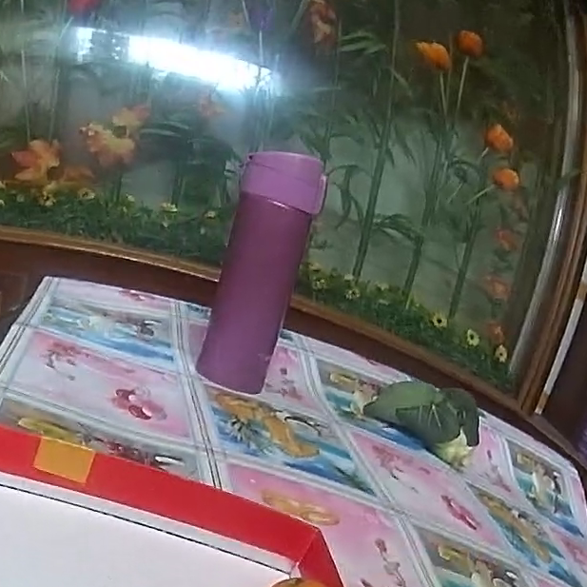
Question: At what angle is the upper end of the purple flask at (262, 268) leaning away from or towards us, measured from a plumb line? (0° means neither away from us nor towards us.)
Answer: 1 degree towards us

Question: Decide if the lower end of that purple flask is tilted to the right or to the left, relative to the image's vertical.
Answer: to the left

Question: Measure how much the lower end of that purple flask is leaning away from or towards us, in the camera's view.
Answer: 6 degrees away from us

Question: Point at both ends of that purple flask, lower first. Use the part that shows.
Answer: (225, 387) and (293, 149)

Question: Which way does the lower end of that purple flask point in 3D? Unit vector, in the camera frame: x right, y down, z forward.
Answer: (-0.35, 0.93, 0.11)

